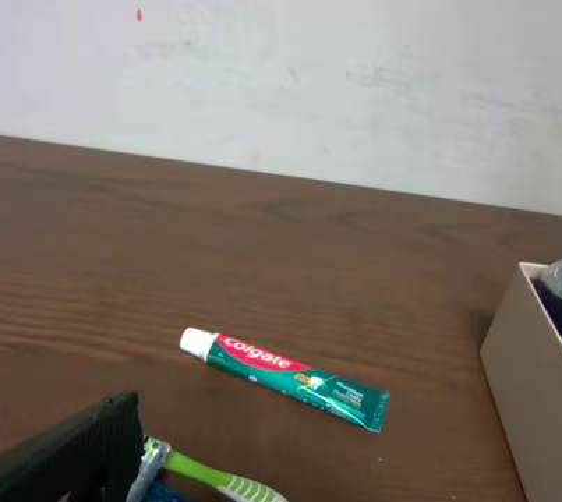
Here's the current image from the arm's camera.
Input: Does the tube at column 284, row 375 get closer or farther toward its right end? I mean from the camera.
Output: Closer.
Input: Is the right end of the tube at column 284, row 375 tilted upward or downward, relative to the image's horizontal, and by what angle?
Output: 21° downward.
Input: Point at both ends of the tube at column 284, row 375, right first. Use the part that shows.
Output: column 385, row 414 and column 182, row 335
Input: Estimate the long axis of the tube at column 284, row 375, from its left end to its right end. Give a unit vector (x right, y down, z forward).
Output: (0.91, 0.33, -0.25)
